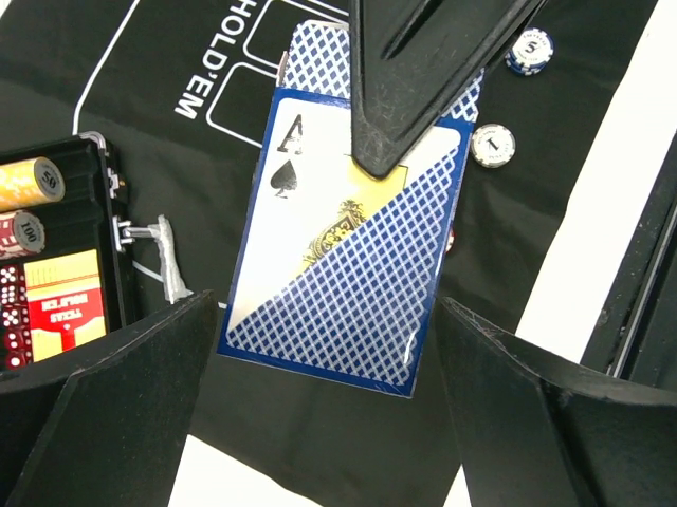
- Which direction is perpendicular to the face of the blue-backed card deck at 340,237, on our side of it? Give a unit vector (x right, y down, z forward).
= (-0.08, -0.07, -0.99)
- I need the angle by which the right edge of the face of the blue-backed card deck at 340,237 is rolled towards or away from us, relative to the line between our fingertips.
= 4 degrees towards
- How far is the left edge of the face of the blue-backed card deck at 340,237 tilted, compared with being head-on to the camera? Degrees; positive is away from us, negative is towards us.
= 4
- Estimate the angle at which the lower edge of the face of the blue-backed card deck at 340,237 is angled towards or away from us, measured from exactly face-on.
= 6 degrees towards
